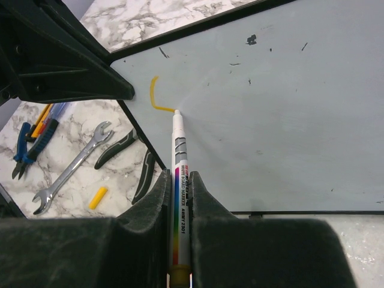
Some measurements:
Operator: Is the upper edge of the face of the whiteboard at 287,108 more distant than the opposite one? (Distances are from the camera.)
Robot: No.
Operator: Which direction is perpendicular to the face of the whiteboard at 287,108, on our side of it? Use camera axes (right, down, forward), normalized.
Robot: [-0.20, 0.71, -0.67]
